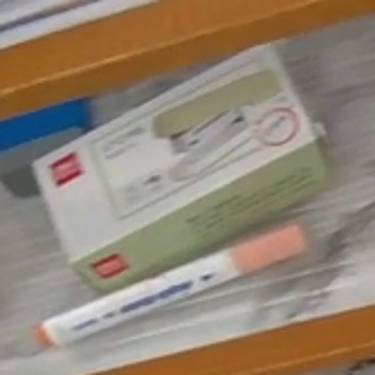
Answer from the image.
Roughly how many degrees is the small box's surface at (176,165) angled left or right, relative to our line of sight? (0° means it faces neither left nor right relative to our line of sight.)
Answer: left by 24 degrees
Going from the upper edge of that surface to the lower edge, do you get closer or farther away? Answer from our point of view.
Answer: closer
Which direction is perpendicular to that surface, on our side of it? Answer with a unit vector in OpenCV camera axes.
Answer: x=-0.34, y=-0.49, z=-0.80
